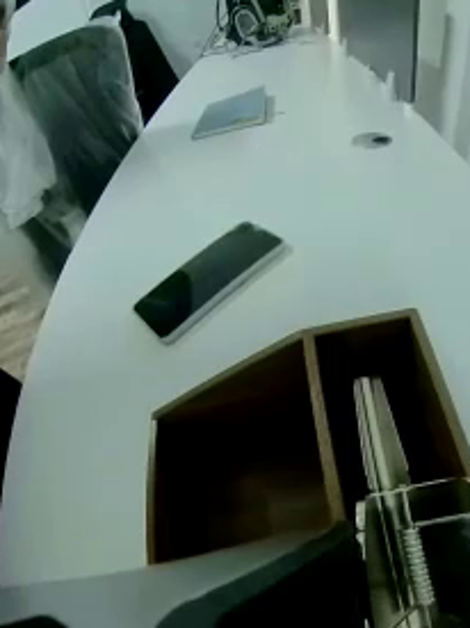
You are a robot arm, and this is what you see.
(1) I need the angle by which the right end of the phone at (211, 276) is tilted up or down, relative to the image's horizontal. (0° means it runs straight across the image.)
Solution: up by 38°
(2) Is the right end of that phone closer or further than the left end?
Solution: further
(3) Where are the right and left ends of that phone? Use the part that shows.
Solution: (274, 230) and (148, 327)
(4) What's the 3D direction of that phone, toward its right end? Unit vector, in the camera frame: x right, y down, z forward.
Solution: [0.75, -0.63, 0.18]
